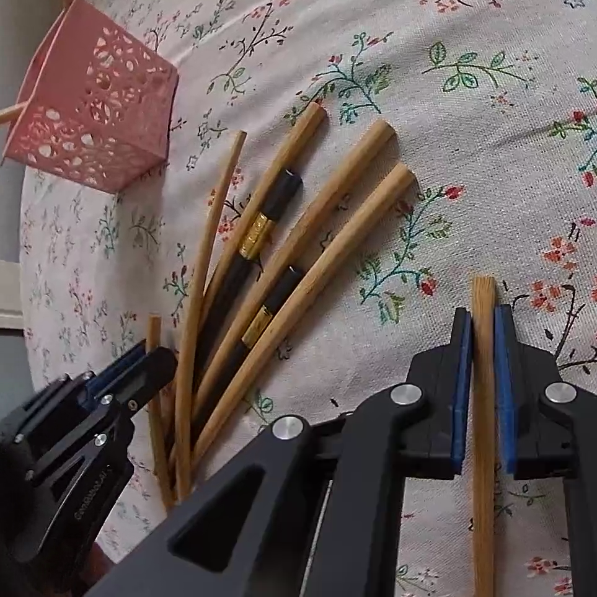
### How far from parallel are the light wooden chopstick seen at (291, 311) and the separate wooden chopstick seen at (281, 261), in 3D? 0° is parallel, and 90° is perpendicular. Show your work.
Ends: lower (192, 461); upper (408, 168)
Axis, upper to lower (right, down, forward): x=-0.57, y=0.72, z=0.39
Other ends: upper (389, 125); lower (193, 406)
Other axis, lower to upper: x=0.56, y=-0.74, z=-0.37
Result: 2 degrees

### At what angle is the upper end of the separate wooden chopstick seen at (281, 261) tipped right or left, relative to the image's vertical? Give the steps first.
Ends: upper (389, 125); lower (193, 406)
Result: 35 degrees right

